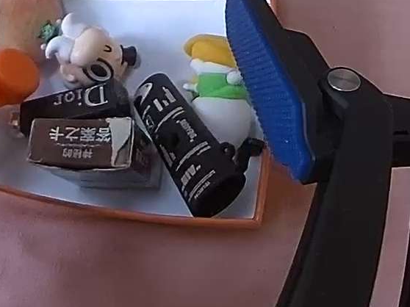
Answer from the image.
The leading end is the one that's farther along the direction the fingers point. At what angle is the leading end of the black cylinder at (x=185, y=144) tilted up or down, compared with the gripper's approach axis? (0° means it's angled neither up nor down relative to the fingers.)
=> down by 14 deg
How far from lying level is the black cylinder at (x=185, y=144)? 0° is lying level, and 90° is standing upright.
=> 32 deg
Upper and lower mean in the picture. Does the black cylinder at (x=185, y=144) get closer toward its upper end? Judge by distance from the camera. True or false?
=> false
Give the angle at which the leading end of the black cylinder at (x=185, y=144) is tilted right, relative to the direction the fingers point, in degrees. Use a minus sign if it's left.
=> -11
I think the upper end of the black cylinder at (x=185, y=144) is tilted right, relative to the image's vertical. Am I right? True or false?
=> false
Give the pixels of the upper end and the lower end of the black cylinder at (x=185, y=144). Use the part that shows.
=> (x=144, y=79) and (x=227, y=208)
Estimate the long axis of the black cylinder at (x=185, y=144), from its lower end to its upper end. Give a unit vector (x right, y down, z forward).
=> x=-0.38, y=-0.56, z=0.74
